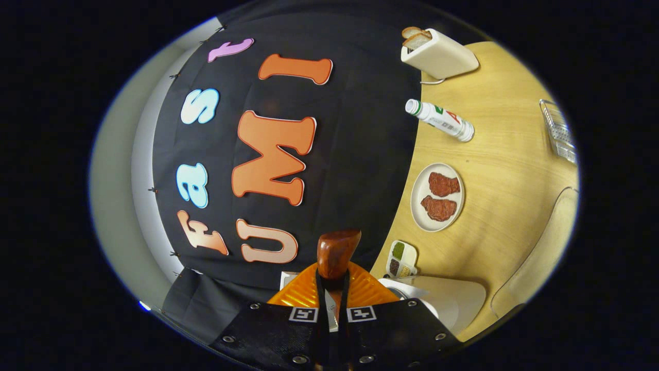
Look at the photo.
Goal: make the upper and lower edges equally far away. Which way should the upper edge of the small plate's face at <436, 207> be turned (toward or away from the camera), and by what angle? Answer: turn it toward the camera by 5°
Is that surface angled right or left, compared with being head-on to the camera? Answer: left
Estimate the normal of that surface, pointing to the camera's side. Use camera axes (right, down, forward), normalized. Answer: (-0.99, -0.12, -0.11)
